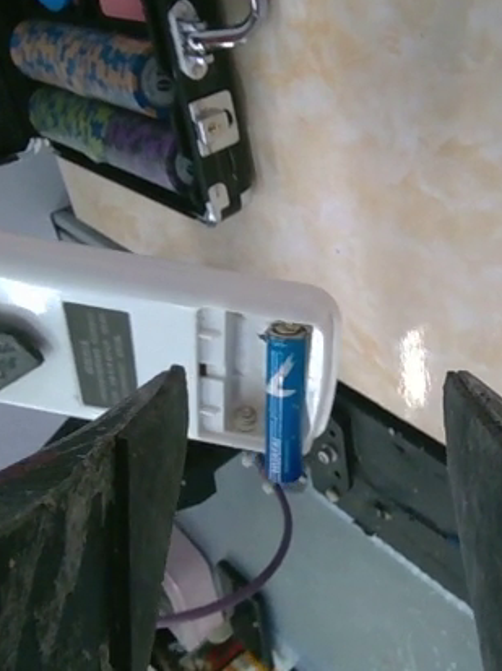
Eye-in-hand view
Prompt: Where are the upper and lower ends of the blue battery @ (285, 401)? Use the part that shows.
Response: (287, 322) and (282, 483)

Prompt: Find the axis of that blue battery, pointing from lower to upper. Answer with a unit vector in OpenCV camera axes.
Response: [0.00, -0.89, -0.45]

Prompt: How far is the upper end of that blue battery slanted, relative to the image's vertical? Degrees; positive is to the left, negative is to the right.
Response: -2

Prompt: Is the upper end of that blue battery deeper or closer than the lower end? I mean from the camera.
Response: closer

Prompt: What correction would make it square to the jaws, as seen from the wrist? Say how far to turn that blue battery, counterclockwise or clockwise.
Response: turn it counterclockwise by 3°

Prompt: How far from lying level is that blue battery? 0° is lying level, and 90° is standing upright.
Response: 14°

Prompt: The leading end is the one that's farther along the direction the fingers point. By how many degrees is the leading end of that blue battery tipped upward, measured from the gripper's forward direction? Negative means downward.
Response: 63

